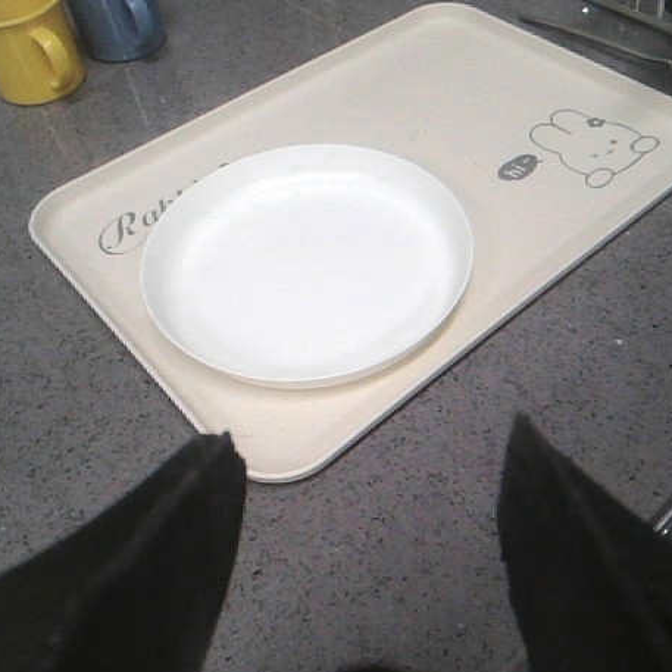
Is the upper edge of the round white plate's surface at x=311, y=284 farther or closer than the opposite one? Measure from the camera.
Farther

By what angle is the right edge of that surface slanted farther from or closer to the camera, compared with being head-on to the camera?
Closer by 10 deg

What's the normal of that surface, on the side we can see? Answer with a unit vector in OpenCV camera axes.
[-0.10, -0.61, -0.79]

